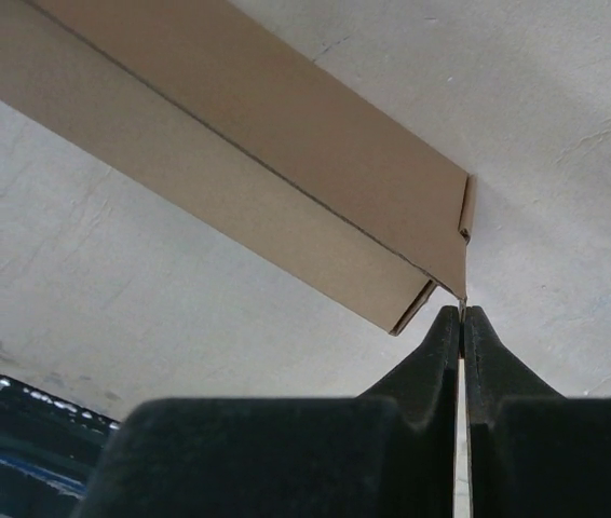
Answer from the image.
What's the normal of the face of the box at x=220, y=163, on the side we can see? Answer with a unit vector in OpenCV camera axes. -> [-0.37, 0.47, -0.80]
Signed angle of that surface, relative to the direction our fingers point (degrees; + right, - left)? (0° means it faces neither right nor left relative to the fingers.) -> -6
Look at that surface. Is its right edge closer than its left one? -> yes
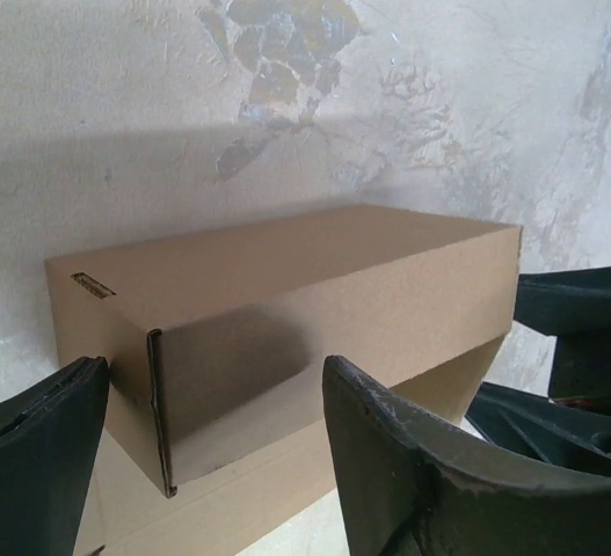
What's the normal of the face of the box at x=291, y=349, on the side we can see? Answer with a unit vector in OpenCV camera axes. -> [0.67, 0.20, -0.72]
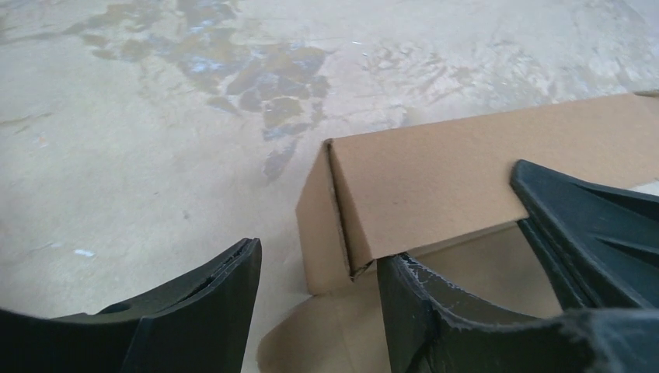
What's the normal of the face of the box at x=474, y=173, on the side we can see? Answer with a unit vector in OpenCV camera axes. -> [0.16, -0.45, -0.88]
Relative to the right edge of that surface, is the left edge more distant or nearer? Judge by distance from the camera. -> nearer
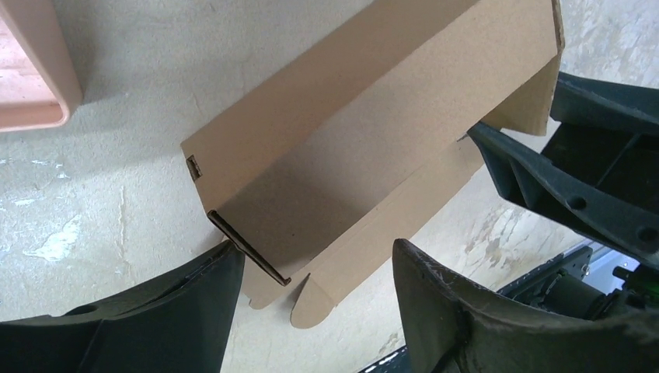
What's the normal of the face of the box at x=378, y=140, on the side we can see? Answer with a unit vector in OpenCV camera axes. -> [0.43, 0.34, -0.84]
